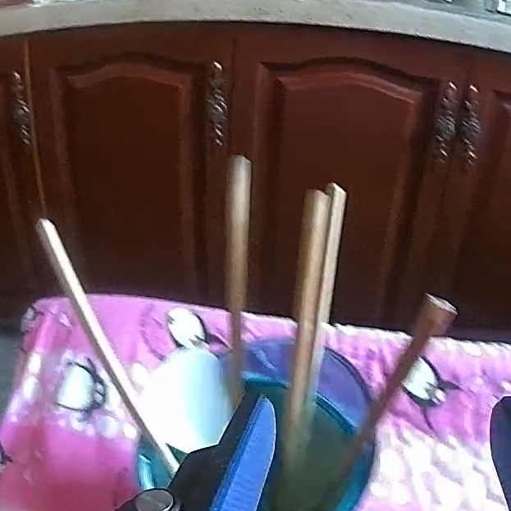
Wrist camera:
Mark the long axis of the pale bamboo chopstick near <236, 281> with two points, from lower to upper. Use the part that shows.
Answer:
<237, 407> and <241, 156>
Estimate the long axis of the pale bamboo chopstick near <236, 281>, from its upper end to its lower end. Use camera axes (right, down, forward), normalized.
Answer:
(-0.03, 0.98, 0.19)
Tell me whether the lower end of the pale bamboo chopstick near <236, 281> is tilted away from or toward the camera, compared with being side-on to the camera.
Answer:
away
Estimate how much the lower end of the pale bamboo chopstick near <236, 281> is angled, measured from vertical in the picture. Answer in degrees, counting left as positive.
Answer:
1
